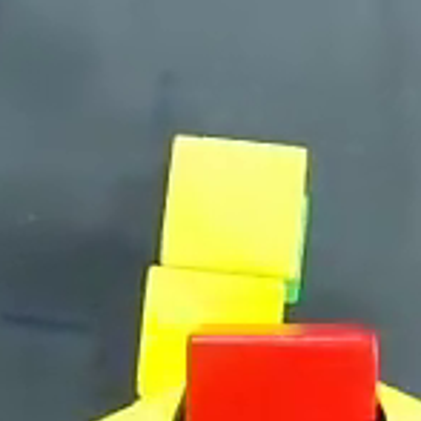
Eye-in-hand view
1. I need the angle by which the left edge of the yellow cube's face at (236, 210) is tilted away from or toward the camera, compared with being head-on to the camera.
Away by 4°.
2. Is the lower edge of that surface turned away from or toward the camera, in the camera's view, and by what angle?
Toward by 5°.
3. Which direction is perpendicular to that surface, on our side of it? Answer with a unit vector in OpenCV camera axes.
x=-0.11, y=-0.09, z=-0.99
